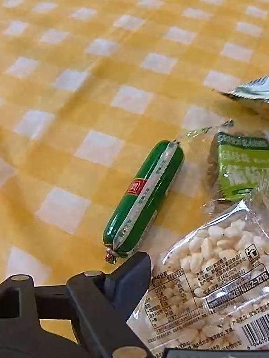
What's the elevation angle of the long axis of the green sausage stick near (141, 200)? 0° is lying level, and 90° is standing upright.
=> 4°
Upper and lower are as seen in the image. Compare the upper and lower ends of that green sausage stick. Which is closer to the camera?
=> Lower
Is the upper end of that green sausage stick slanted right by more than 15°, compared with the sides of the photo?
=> Yes
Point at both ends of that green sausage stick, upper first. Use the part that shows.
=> (175, 140) and (108, 262)
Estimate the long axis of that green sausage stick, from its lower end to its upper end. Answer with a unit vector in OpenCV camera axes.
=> x=0.46, y=-0.78, z=0.42
